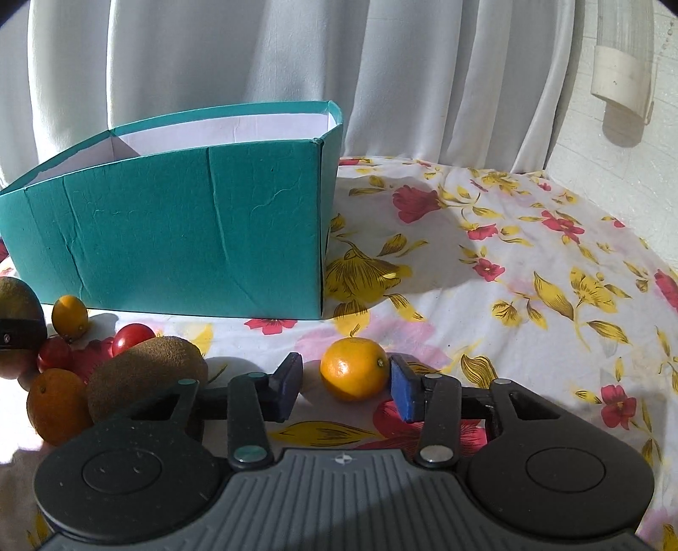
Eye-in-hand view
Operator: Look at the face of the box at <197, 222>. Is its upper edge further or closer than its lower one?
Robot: closer
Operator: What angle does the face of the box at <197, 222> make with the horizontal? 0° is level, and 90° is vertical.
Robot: 89°
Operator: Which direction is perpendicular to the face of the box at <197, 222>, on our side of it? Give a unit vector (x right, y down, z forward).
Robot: (0.02, 0.60, -0.80)
